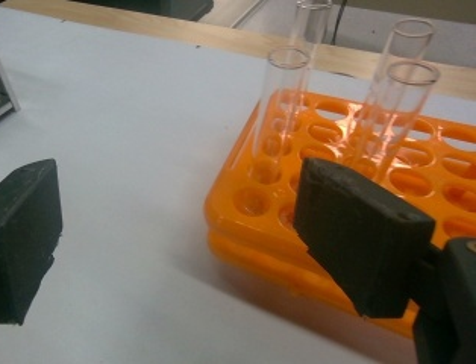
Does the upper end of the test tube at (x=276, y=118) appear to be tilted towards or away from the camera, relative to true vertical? Towards the camera.
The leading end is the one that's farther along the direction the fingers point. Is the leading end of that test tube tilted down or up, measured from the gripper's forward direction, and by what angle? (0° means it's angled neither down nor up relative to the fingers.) Down by 46 degrees.
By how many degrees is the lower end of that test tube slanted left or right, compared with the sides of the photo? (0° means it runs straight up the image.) Left by 13 degrees.
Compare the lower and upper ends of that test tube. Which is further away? The lower end.
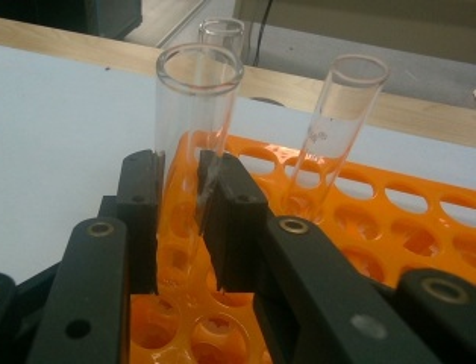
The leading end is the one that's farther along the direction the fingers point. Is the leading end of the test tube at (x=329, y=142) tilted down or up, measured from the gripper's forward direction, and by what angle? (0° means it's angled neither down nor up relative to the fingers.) Down by 54 degrees.
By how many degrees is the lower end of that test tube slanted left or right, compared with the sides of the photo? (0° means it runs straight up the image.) Left by 21 degrees.
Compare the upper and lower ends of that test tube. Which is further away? The lower end.
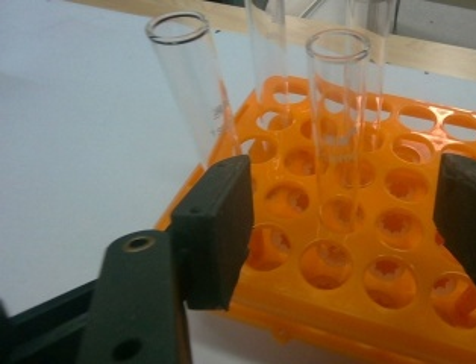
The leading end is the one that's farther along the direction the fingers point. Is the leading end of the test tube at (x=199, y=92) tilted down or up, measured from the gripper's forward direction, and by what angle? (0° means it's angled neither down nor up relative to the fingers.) Down by 56 degrees.
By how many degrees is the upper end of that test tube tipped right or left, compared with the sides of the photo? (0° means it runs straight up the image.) Left by 20 degrees.
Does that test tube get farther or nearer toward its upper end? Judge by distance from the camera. Nearer.
